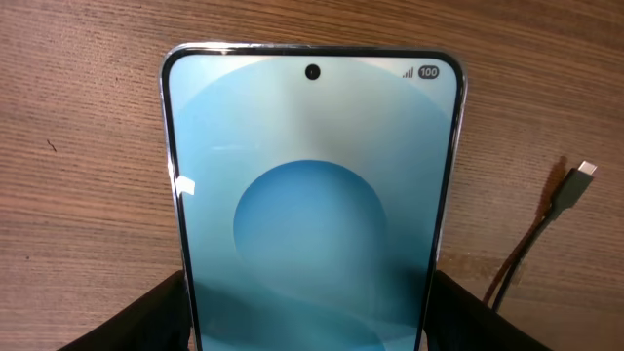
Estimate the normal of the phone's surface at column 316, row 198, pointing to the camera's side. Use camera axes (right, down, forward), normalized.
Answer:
x=0.00, y=0.29, z=-0.96
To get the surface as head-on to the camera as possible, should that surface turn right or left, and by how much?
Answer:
turn it left by 1°
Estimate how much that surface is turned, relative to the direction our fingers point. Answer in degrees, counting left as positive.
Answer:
0
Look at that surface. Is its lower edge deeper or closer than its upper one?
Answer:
deeper
